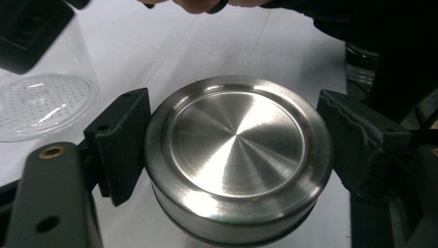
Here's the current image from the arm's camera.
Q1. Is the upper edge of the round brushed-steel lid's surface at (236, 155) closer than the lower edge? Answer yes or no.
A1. no

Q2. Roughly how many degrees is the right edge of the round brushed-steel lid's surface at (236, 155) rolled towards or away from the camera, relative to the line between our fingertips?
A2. 1° towards

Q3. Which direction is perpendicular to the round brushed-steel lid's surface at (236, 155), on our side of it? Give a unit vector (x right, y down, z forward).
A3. [-0.02, -0.62, -0.78]

